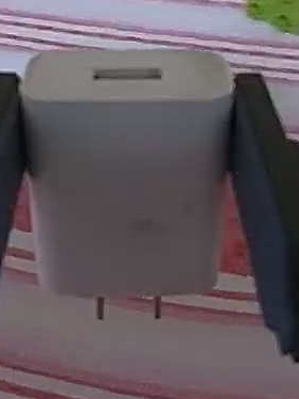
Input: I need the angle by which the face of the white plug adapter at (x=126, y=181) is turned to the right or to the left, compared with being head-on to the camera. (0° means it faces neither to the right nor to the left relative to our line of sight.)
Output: 2 degrees to the left
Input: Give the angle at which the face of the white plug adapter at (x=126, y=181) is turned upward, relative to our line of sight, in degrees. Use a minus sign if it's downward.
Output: -35
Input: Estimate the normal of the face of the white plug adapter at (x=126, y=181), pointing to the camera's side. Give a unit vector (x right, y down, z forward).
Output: (0.01, 0.60, -0.80)
